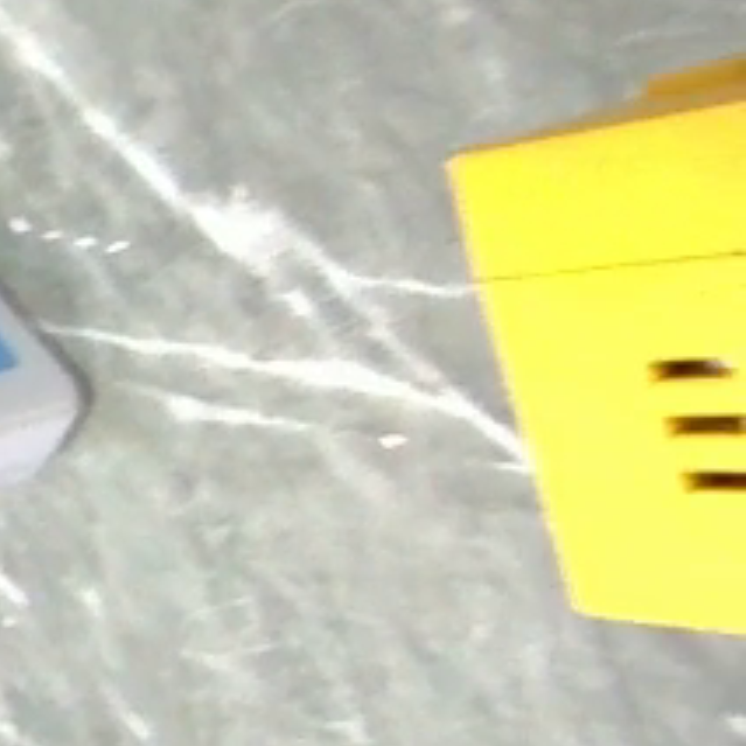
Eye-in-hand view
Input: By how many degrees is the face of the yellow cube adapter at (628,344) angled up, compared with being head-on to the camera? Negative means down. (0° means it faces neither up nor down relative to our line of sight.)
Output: -19
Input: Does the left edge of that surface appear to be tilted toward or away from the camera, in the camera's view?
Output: away from the camera
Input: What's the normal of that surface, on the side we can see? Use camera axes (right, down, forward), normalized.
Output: x=-0.68, y=0.26, z=-0.69
